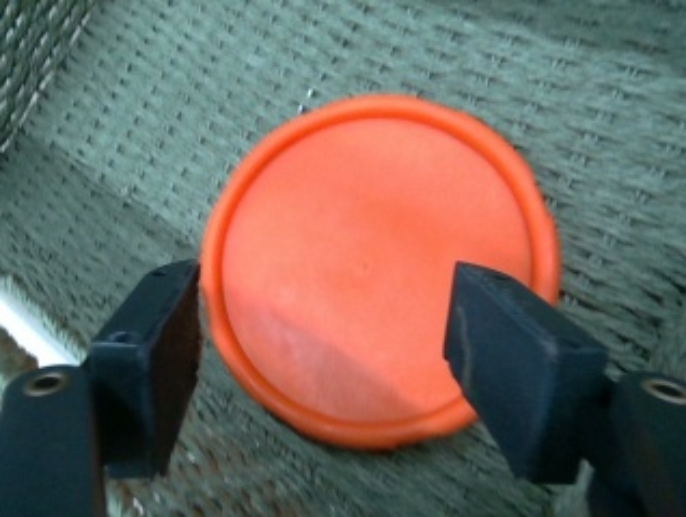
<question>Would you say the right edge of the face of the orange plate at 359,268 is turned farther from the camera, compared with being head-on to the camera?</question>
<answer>No.</answer>
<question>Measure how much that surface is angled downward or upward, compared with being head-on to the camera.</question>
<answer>Up by 10 degrees.</answer>
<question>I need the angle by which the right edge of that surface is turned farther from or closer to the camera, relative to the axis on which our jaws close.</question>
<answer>Closer by 20 degrees.</answer>
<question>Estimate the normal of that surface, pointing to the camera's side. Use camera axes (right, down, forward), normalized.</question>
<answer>x=-0.21, y=-0.19, z=-0.96</answer>
